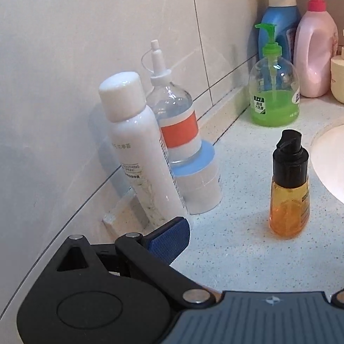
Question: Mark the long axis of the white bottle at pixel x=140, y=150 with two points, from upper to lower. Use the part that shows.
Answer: x=116, y=74 and x=171, y=224

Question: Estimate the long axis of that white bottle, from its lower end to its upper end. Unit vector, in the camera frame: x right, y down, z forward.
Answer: x=-0.28, y=-0.79, z=-0.55

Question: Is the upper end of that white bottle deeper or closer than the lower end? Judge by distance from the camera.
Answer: Closer.

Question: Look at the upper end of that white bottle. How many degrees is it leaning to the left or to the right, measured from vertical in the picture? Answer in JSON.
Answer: {"direction": "left", "degrees": 20}

